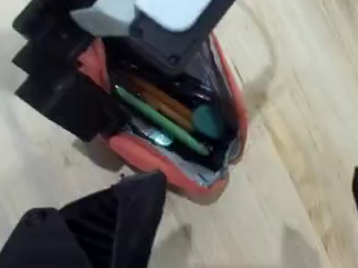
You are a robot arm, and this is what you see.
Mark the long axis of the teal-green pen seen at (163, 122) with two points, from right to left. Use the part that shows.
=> (209, 154) and (114, 88)
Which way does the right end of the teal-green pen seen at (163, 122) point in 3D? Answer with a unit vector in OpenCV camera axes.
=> [0.81, 0.58, -0.04]
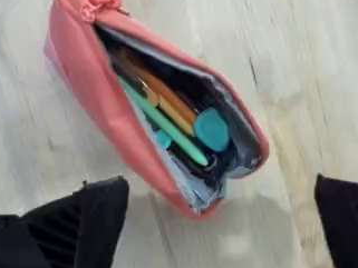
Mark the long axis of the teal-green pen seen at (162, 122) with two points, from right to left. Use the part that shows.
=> (207, 164) and (116, 78)
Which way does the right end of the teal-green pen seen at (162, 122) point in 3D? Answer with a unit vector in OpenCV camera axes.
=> [0.72, 0.69, 0.06]
